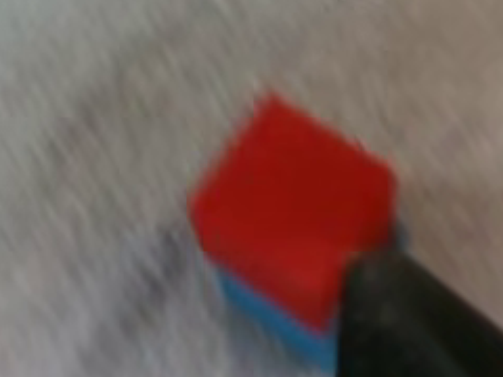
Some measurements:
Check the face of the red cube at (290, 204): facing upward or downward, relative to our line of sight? Upward.
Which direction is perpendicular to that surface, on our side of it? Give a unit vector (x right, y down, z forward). [-0.10, -0.31, -0.95]
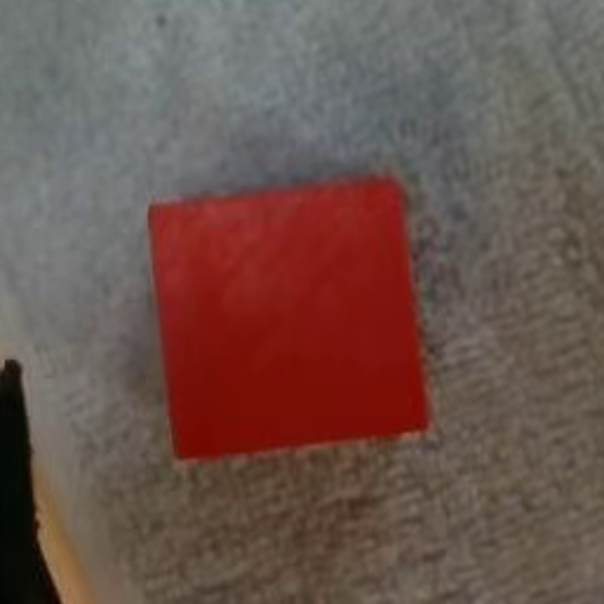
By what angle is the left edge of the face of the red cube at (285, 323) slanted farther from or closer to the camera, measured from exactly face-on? 3° farther from the camera.
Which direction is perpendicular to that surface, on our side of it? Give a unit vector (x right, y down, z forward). [-0.04, 0.06, -1.00]
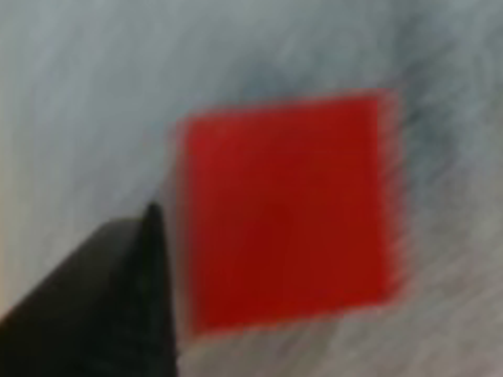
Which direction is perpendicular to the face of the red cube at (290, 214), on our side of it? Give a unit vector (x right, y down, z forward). [0.01, 0.09, -1.00]
